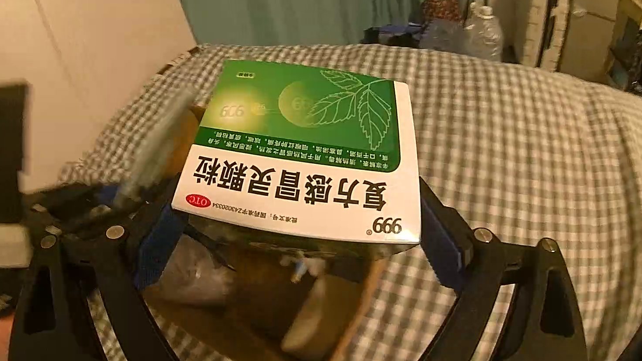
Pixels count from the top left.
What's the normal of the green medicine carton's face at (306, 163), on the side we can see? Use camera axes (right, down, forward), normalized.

(0.11, -0.34, -0.93)

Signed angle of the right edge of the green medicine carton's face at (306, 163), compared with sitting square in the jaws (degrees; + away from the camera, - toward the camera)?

2

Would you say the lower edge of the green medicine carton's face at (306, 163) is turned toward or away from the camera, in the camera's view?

toward

